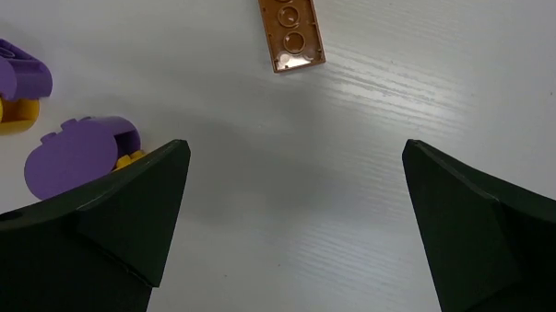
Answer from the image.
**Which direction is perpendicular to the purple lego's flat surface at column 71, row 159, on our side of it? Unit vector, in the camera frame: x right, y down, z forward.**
x=-0.10, y=0.17, z=-0.98

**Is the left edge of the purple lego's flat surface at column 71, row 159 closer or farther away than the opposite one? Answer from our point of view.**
Farther away

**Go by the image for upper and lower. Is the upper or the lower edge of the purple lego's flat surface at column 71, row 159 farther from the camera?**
Lower

